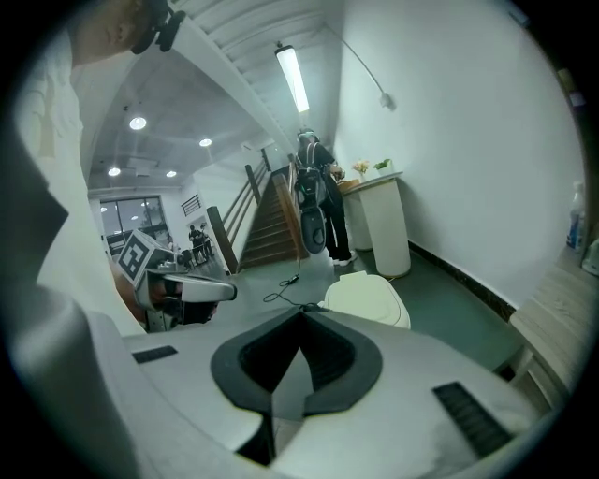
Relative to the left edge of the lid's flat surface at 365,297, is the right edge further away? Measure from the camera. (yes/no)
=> no
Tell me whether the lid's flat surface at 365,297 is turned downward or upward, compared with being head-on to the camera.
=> upward
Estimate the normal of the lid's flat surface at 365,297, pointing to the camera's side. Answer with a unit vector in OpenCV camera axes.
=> x=-0.29, y=-0.94, z=-0.17
